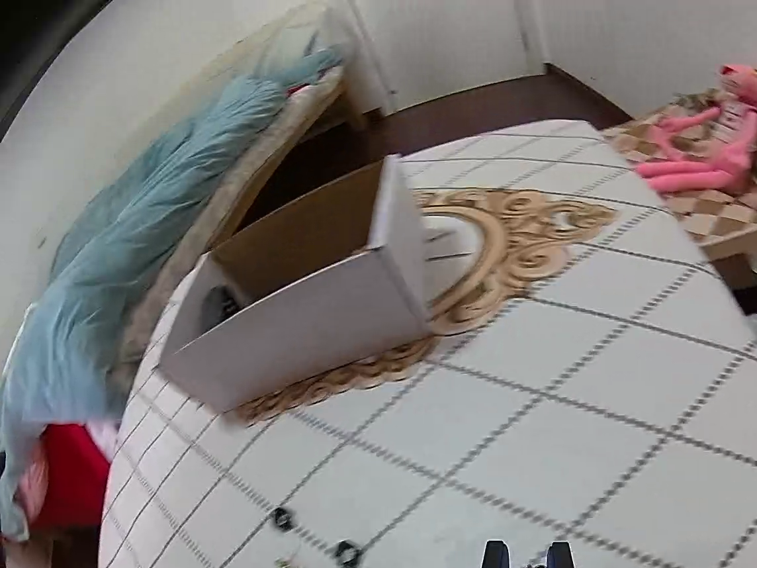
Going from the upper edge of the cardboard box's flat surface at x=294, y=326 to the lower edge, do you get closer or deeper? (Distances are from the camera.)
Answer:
deeper
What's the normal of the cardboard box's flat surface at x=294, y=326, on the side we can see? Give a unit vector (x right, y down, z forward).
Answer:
(-0.03, 0.66, -0.75)
